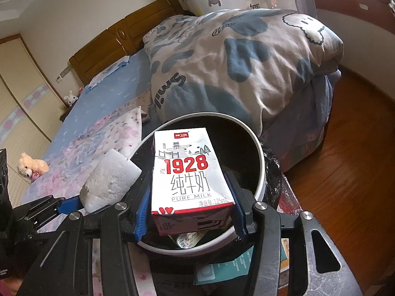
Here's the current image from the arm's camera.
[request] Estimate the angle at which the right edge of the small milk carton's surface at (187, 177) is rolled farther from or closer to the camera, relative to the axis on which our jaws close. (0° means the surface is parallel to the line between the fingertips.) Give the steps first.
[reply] Normal (right, down, forward): (-0.01, -0.78, -0.62)
Line between the fingertips: (1.00, 0.00, 0.05)
Result: Closer by 2 deg
